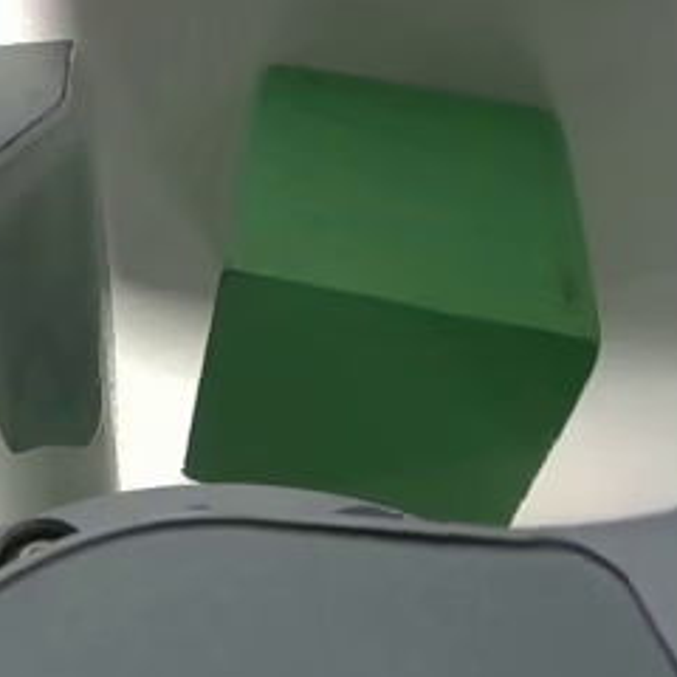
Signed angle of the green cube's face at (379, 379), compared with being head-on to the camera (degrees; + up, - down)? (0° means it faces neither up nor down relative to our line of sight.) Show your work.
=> Normal (right, down, forward): x=-0.01, y=0.62, z=-0.78
Result: -41
